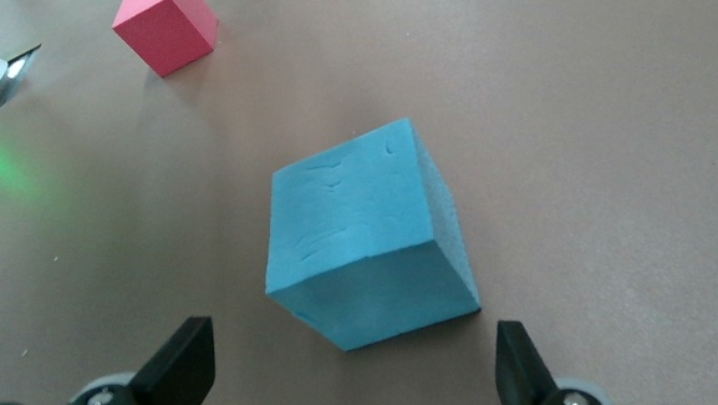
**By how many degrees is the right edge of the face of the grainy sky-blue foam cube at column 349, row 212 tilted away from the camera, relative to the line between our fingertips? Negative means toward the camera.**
-21

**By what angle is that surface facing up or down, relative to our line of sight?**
35 degrees up

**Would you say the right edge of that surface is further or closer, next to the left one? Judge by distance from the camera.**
Closer

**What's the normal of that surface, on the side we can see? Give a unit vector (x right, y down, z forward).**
[-0.42, -0.53, -0.74]

